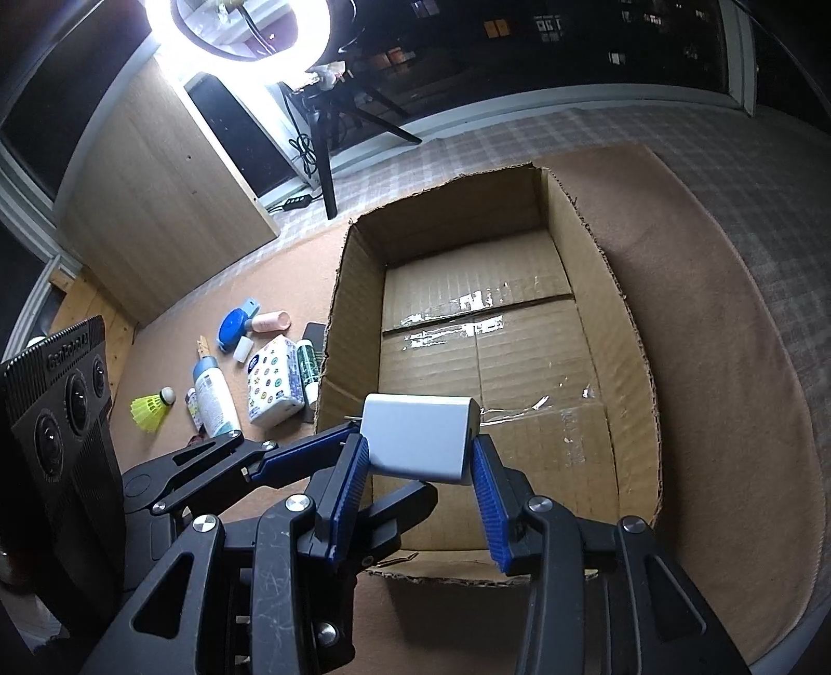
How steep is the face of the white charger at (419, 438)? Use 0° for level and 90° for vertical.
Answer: 5 degrees
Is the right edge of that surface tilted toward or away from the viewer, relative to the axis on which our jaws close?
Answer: toward the viewer
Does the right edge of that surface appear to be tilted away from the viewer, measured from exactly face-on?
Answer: no
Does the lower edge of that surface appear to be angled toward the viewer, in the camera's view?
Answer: yes
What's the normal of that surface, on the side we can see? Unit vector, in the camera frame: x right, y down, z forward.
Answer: [-0.35, -0.42, -0.84]
